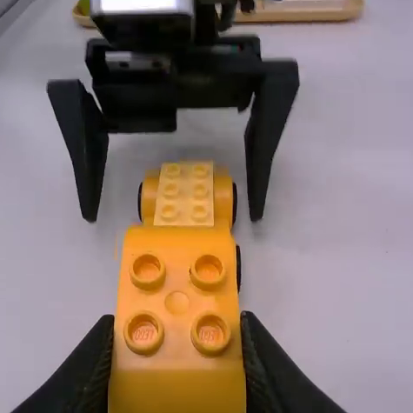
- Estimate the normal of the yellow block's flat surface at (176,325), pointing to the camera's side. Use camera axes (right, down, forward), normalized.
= [0.06, -0.54, -0.84]
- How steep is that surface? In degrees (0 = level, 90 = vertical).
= 8°
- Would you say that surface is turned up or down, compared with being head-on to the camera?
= up
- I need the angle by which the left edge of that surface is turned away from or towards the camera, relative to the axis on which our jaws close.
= 1° away from the camera
